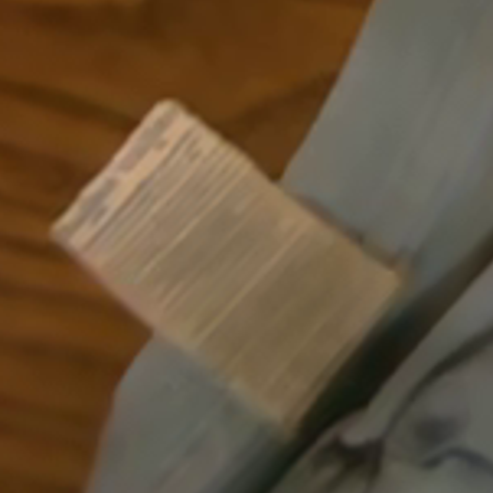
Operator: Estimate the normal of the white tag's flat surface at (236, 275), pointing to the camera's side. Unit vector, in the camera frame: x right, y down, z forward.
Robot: [-0.45, -0.07, -0.89]
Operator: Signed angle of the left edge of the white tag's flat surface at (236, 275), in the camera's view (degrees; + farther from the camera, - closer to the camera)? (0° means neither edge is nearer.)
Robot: 27
